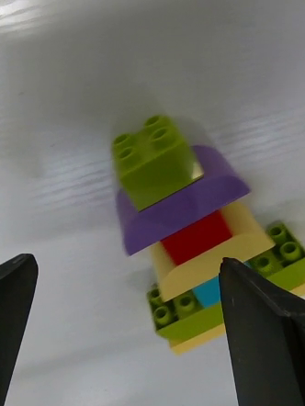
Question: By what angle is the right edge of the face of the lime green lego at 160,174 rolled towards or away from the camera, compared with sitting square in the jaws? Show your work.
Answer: Normal (right, down, forward): (0.17, 0.47, -0.87)
Line between the fingertips: (1.00, 0.01, 0.03)
Result: away by 8 deg

